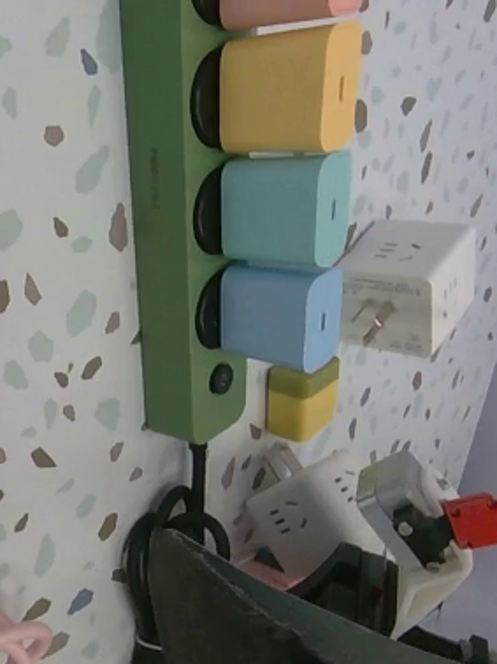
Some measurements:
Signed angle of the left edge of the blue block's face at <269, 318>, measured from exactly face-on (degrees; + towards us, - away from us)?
-31
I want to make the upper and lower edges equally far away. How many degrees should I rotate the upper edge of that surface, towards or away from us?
turn it away from us by 16 degrees
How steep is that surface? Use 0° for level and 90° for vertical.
89 degrees
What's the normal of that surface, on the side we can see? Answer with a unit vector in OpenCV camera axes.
(-0.52, 0.25, -0.82)
